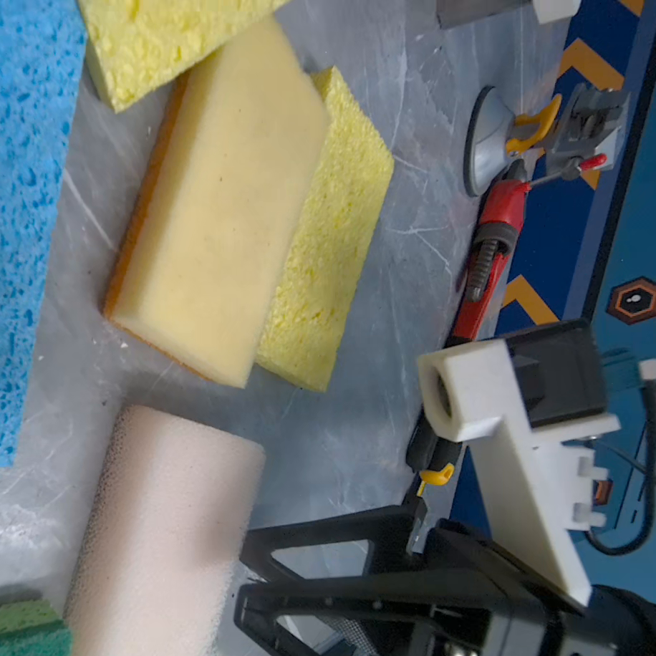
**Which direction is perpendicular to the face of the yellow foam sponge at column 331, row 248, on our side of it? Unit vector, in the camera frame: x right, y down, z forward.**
(0.88, 0.12, -0.46)

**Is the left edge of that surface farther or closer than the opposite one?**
Closer.

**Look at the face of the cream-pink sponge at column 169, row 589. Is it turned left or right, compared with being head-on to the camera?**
Right.

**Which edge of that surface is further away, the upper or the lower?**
Lower.

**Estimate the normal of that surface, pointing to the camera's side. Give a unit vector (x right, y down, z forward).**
(0.88, 0.08, -0.47)

